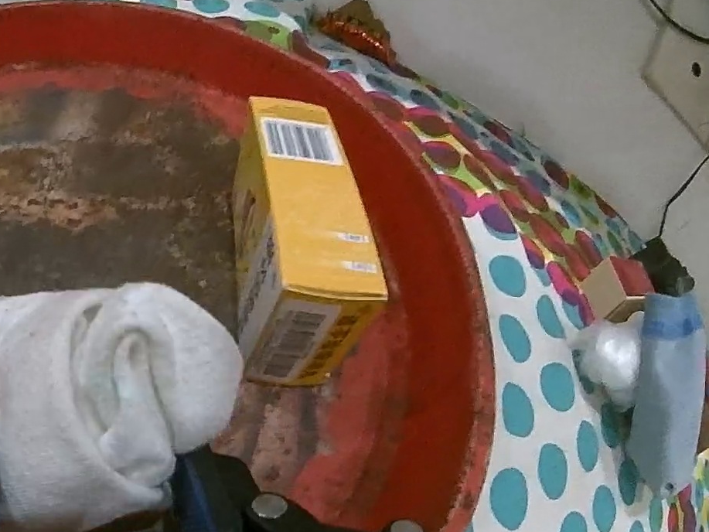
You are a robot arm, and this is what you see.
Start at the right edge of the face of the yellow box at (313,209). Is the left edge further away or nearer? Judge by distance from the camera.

Nearer

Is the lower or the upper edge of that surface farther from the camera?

The upper edge

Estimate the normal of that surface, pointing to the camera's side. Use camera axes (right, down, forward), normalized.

[0.37, -0.61, -0.70]

